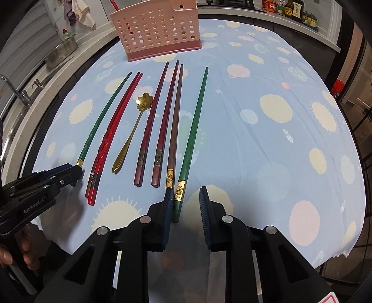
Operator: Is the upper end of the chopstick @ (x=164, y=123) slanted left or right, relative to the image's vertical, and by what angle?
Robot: Right by 10 deg
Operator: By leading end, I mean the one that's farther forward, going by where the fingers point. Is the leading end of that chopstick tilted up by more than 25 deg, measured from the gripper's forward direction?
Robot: Yes
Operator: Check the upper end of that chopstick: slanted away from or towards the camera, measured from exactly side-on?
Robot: Away
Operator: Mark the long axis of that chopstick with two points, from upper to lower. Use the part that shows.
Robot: (x=178, y=60) and (x=154, y=187)
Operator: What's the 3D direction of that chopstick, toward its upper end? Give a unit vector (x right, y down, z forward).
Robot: [0.06, -0.88, 0.47]
